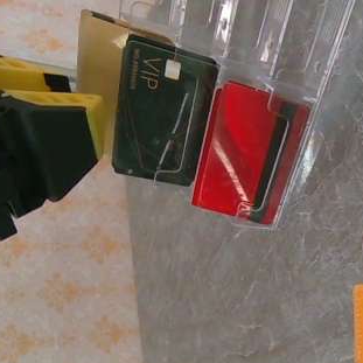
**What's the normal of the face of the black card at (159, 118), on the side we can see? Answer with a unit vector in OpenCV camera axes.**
(0.02, 0.50, -0.87)

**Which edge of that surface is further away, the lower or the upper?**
lower

